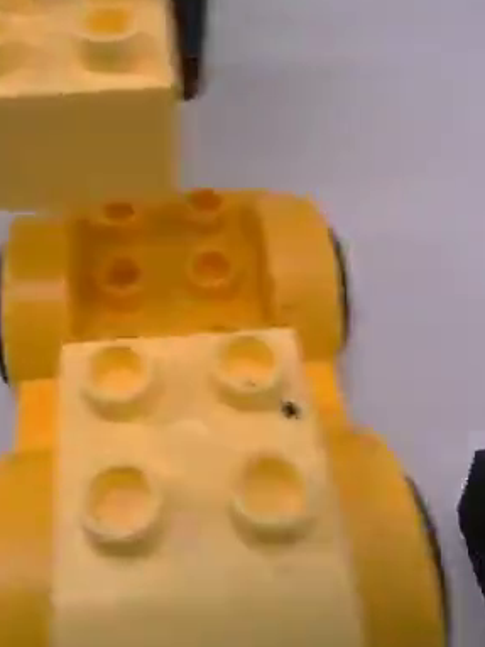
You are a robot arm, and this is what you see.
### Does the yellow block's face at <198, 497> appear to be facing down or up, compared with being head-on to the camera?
Up

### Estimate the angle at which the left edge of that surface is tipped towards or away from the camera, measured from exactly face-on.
0 degrees

